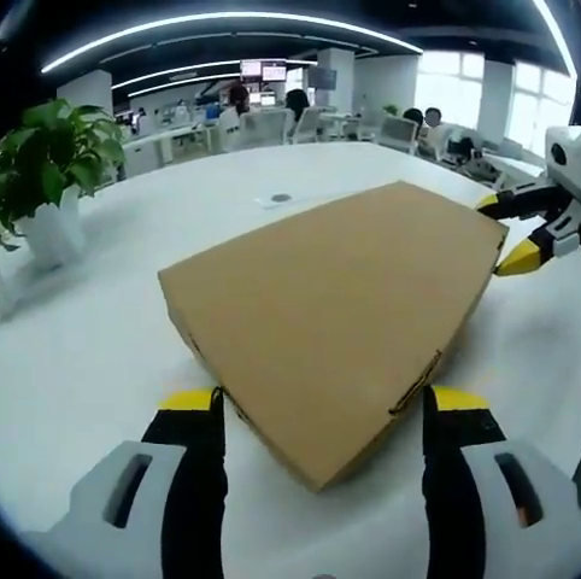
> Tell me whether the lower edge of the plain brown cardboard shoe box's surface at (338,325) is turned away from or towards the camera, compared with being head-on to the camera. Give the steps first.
Normal (right, down, forward): (-0.02, -0.73, -0.69)
Result: towards
